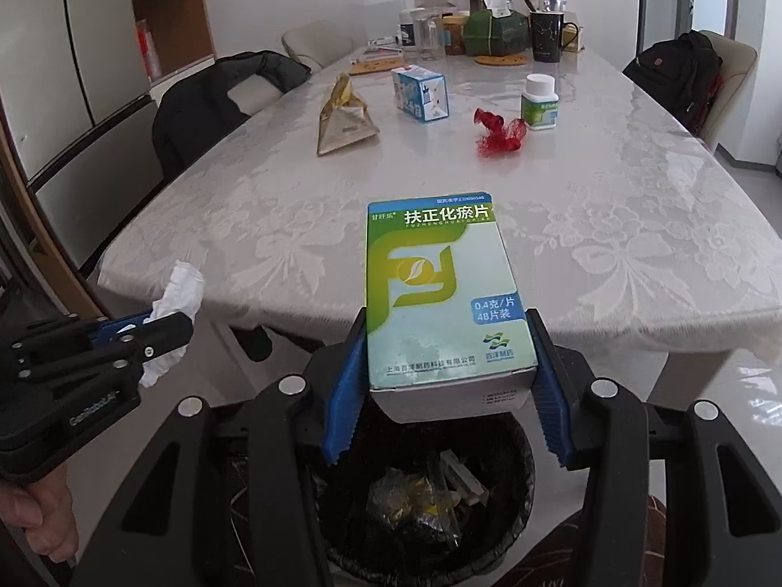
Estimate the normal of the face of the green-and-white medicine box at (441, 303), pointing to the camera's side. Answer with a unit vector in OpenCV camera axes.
(-0.16, -0.53, -0.83)

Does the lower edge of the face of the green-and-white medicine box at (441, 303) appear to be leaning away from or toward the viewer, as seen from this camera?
Toward.

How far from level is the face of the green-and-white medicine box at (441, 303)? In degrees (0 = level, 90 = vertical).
10°.

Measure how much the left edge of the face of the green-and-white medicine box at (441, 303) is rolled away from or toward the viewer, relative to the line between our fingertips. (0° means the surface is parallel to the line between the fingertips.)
Away by 2°.

